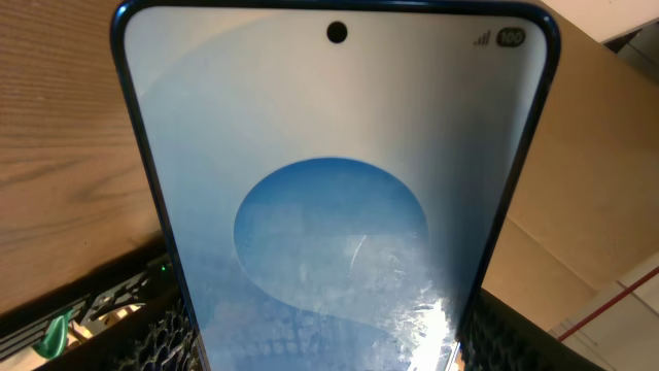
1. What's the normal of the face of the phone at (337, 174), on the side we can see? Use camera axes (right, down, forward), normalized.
(-0.03, 0.43, -0.90)
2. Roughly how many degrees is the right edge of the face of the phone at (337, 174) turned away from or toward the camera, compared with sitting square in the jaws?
1 degree toward the camera.
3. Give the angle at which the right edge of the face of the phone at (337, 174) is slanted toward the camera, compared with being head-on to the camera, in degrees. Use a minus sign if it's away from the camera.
1
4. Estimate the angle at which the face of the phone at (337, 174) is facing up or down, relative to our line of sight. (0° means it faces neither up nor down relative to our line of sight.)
24 degrees down.
